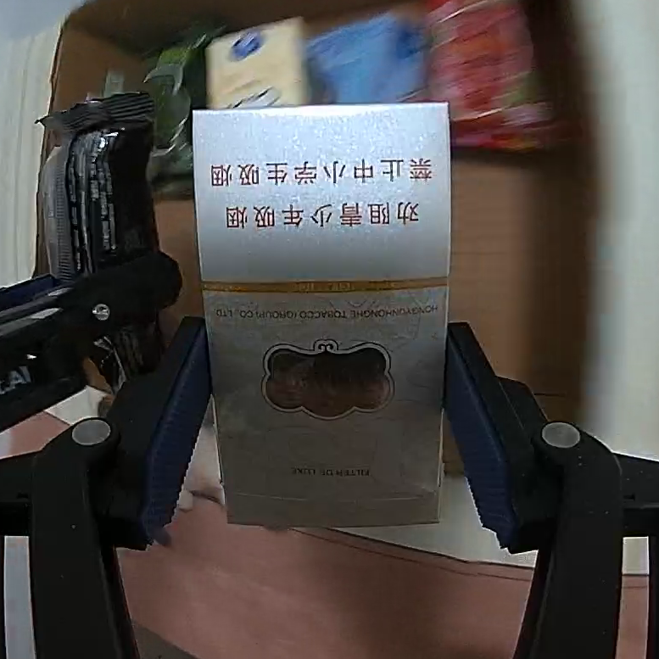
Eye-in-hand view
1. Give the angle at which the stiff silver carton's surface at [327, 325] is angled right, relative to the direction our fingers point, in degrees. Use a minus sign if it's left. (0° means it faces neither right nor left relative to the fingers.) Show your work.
Normal (right, down, forward): x=-0.05, y=0.32, z=-0.95
Fingers: x=-0.02, y=-0.49, z=0.87
Result: -4
